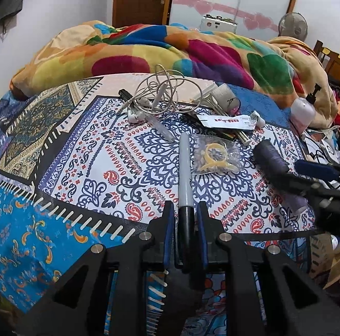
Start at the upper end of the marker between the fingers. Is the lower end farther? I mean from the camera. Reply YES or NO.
NO
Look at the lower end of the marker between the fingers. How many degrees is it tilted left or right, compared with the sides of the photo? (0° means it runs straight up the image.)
right by 1 deg
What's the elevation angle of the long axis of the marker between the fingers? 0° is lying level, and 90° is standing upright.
3 deg
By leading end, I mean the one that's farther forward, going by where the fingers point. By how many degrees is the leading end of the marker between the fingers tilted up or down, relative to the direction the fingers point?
up by 37 deg
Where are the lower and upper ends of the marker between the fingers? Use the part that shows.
187,272 and 184,132
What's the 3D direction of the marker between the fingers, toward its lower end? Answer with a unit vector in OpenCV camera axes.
(-0.04, 0.80, -0.60)
